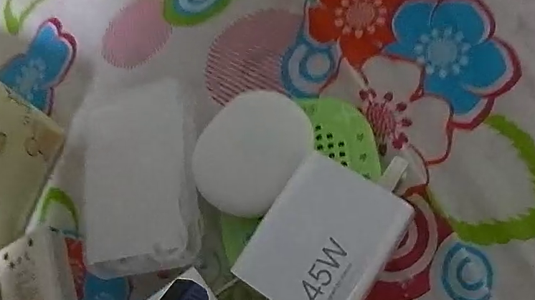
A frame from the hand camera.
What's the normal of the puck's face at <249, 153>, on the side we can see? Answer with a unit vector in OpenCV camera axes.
[-0.25, -0.30, -0.92]
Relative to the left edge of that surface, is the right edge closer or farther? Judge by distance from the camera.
Closer
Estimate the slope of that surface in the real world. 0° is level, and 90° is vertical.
4 degrees
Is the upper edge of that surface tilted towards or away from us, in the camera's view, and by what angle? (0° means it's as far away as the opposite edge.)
18 degrees away
